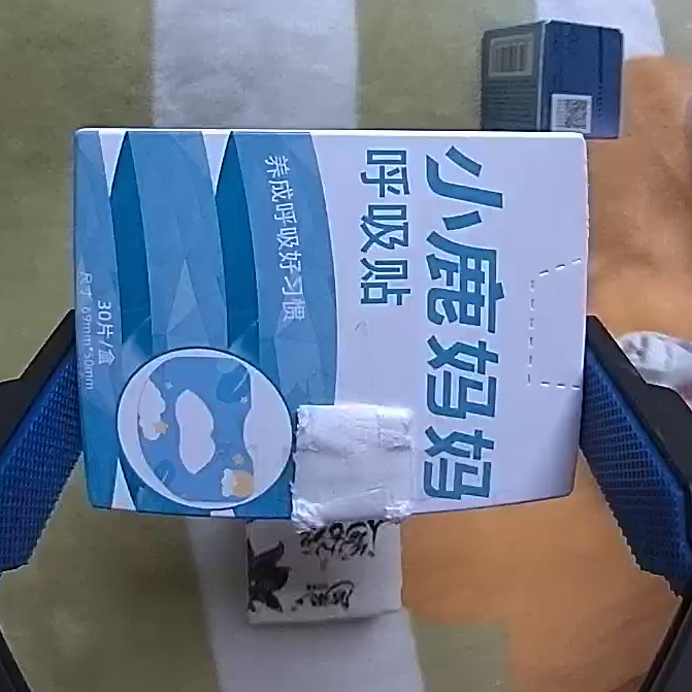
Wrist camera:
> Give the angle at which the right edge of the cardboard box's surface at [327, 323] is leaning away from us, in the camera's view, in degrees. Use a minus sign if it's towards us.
3
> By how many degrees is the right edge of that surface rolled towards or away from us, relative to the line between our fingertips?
away from us by 3°
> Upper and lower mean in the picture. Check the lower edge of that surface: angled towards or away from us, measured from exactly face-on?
away from us
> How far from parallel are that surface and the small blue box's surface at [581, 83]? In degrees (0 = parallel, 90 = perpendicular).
16°
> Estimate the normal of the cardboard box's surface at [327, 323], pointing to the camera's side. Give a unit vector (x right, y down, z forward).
(0.09, 0.20, -0.98)
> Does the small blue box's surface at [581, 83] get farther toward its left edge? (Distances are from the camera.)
no
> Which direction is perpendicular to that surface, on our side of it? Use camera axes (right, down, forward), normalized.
(0.32, 0.33, -0.89)
